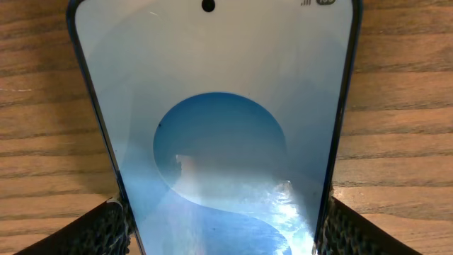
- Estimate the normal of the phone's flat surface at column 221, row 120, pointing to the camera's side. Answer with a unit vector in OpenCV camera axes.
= (-0.04, 0.41, -0.91)
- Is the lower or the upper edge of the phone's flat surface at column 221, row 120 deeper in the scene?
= Lower
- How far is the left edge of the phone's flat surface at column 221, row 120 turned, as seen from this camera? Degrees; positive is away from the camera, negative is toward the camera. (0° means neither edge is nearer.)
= 4
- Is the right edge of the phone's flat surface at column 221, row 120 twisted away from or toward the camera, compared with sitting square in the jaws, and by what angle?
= 2 deg toward
